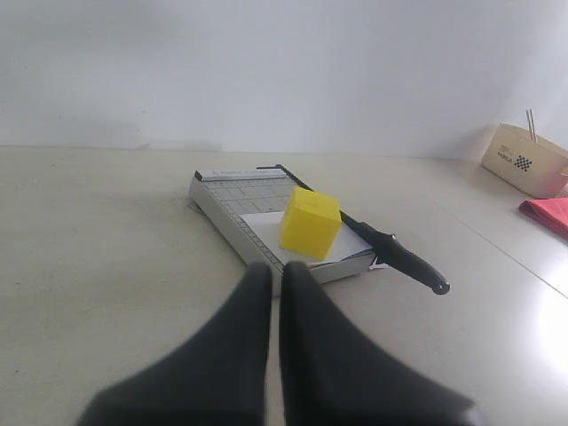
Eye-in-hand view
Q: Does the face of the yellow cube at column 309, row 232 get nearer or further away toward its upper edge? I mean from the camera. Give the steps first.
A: Normal (right, down, forward): [-0.02, 0.49, -0.87]
Result: nearer
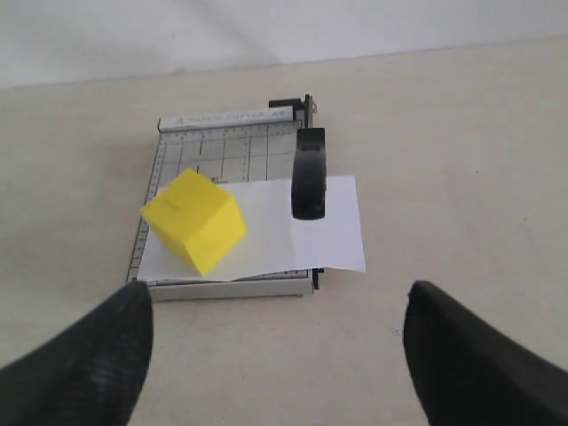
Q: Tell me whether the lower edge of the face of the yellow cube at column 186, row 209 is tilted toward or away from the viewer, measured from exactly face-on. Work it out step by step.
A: Normal (right, down, forward): [-0.13, -0.54, -0.83]
Result: toward
